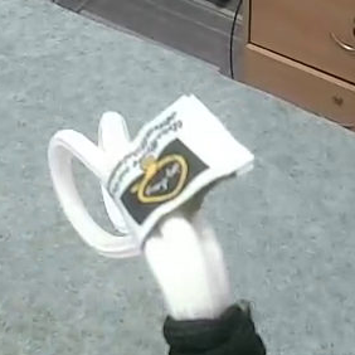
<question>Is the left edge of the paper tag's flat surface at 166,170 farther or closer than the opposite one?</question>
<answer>farther</answer>
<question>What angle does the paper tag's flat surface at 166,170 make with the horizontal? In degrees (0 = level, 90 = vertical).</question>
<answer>29°</answer>
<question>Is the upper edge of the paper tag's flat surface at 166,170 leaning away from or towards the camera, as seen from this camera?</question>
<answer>away</answer>
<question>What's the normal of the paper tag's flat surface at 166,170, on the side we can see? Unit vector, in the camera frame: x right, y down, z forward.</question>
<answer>(-0.52, -0.36, -0.78)</answer>
